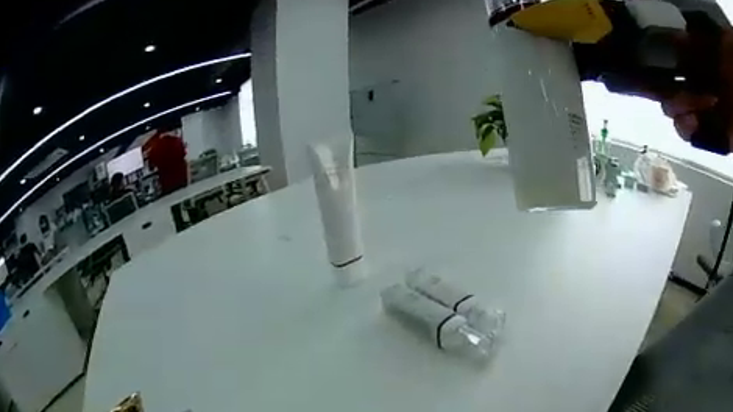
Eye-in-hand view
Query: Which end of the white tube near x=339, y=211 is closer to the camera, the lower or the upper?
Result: The upper end
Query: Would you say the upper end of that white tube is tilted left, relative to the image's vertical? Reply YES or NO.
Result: YES
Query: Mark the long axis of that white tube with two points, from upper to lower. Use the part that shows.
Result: x=329, y=138 and x=351, y=284
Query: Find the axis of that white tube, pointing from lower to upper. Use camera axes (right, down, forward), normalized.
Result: x=-0.13, y=-0.96, z=-0.25
